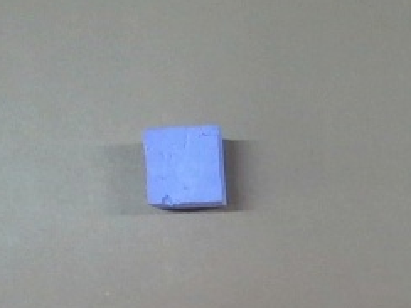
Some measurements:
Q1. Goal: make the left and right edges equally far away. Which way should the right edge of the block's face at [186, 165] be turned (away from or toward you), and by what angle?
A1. Turn it away from me by 5 degrees.

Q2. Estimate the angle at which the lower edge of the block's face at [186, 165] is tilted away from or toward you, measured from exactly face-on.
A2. Toward by 6 degrees.

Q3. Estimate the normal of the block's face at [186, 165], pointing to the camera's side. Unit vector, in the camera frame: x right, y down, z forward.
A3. [-0.07, -0.12, -0.99]

